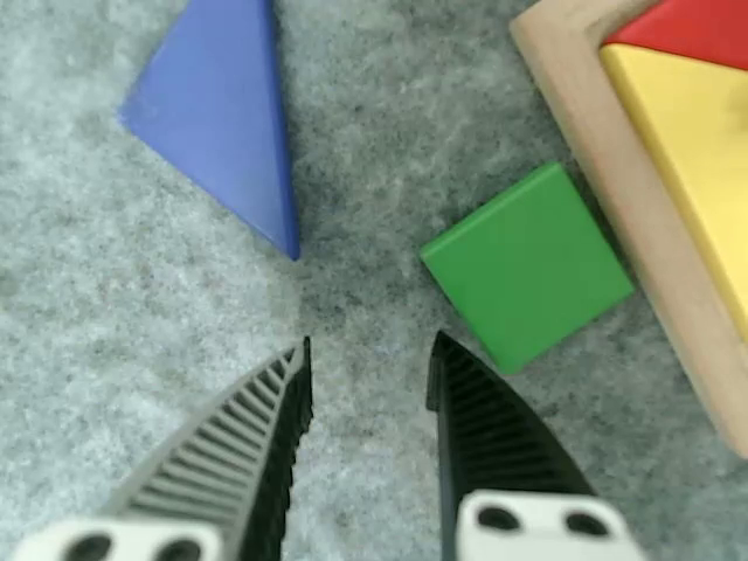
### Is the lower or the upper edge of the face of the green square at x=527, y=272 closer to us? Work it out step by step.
Normal (right, down, forward): x=0.03, y=0.22, z=-0.98
Result: upper

